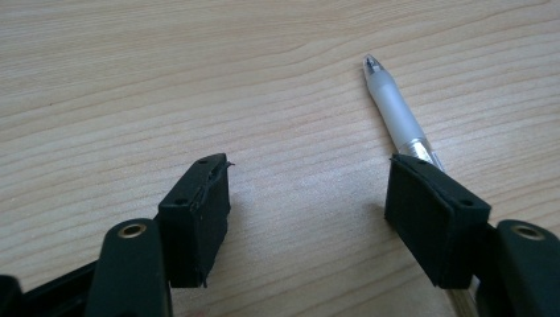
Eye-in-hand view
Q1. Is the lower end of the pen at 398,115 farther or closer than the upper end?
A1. Closer

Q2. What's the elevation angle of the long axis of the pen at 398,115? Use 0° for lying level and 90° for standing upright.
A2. 1°

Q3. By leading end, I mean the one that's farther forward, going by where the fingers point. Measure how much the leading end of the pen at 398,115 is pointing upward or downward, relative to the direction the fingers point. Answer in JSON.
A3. {"direction": "up", "degrees": 41}

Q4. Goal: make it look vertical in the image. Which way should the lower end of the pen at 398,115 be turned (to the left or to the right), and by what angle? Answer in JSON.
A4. {"turn": "left", "degrees": 30}

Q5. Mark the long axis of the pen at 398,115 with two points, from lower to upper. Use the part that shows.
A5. 433,176 and 364,57

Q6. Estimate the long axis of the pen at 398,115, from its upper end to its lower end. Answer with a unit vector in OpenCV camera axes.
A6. [0.23, 0.83, -0.51]

